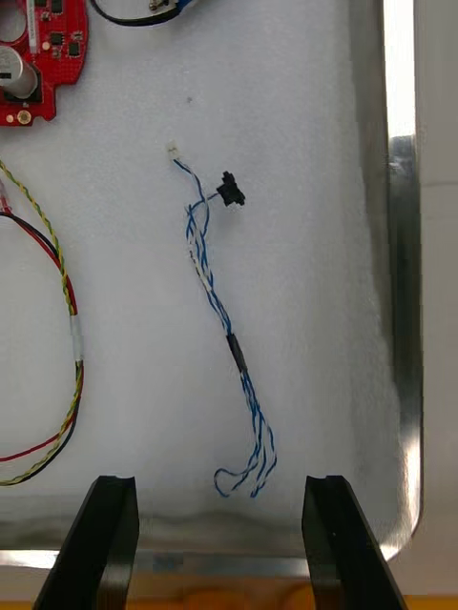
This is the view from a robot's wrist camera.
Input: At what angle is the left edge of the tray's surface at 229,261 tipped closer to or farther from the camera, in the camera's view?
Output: Farther from the camera by 5 degrees.
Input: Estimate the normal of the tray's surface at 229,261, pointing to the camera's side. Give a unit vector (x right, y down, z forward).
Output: (-0.10, 0.14, -0.99)
